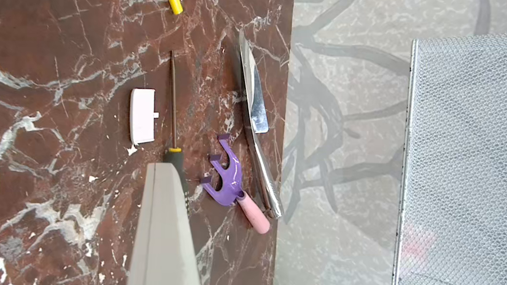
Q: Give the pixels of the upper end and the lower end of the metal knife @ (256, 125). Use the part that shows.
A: (243, 33) and (269, 219)
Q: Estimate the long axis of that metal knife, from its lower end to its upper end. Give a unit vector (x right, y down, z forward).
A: [-0.12, -0.85, -0.51]
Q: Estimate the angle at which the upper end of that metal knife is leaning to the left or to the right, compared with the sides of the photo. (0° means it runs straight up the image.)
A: 8° to the left
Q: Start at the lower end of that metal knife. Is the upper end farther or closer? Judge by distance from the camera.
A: closer
